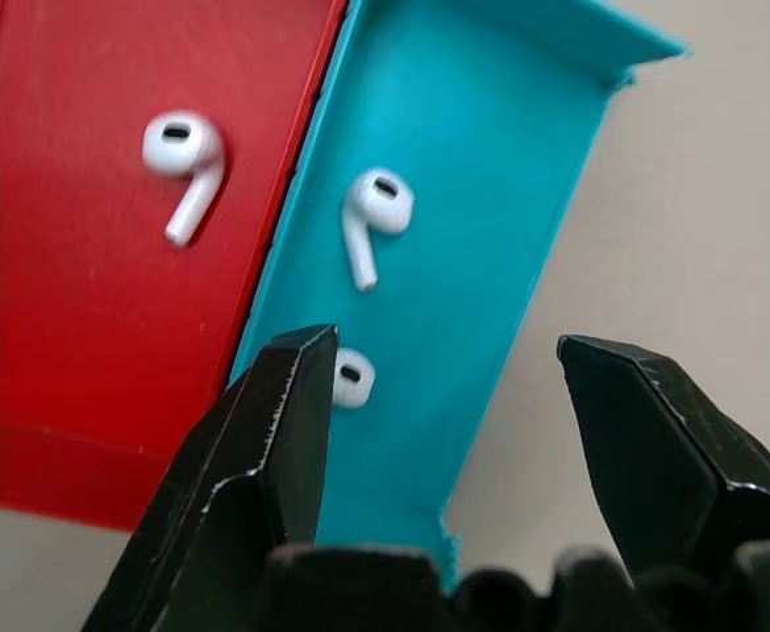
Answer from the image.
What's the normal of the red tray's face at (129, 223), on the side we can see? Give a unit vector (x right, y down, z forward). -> x=0.11, y=0.19, z=-0.97
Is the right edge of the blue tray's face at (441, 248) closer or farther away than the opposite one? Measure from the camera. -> farther away
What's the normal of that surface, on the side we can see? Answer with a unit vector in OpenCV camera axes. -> x=0.12, y=0.20, z=-0.97
